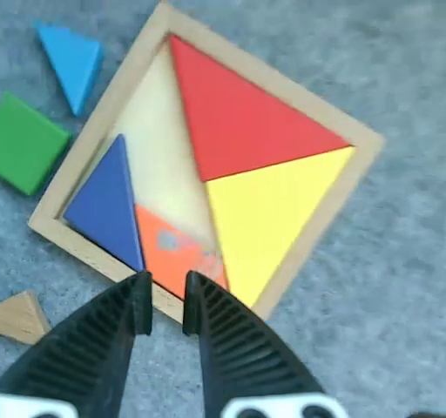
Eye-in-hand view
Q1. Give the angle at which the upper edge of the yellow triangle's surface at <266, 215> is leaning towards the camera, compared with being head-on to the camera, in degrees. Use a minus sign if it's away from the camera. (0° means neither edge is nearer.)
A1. 3

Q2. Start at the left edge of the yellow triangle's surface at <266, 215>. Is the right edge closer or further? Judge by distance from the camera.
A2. Further

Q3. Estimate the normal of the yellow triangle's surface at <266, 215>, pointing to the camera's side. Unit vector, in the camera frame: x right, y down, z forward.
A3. [0.07, 0.03, -1.00]

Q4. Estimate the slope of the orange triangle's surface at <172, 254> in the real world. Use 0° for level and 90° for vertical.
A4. 0 deg

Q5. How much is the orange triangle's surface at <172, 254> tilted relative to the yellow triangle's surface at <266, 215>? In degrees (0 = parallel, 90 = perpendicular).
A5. 1 deg

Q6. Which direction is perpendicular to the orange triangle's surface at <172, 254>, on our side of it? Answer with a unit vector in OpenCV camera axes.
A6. [0.06, 0.03, -1.00]

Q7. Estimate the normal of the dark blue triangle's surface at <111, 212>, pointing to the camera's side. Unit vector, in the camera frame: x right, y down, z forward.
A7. [0.04, 0.02, -1.00]

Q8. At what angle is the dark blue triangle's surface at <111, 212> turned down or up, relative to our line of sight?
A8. Down by 2 deg

